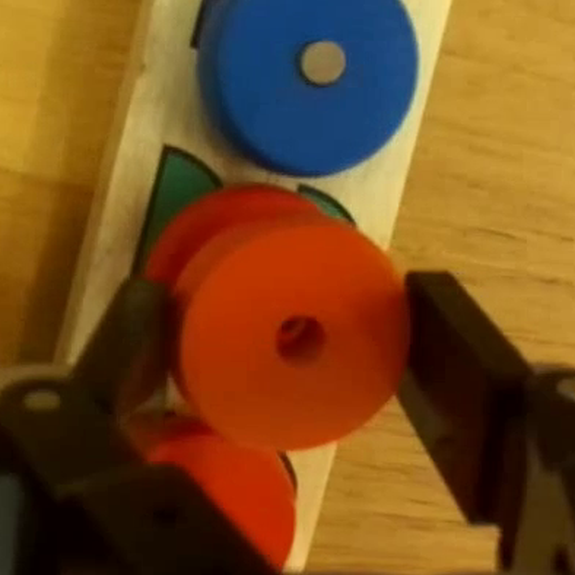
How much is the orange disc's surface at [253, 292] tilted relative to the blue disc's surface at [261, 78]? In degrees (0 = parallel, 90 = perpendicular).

6 degrees

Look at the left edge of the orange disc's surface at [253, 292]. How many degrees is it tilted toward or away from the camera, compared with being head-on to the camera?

12 degrees toward the camera

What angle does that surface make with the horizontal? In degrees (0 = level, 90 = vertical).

9 degrees

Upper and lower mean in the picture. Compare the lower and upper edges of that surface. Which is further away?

the lower edge

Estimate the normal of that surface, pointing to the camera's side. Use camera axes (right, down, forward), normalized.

x=0.23, y=0.23, z=-0.95

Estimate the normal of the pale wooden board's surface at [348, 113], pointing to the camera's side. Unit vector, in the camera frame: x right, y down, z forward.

x=0.33, y=0.21, z=-0.92

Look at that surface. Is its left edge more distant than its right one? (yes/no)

no

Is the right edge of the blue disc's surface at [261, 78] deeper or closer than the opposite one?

deeper

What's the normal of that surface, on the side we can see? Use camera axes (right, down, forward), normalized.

x=0.33, y=0.21, z=-0.92

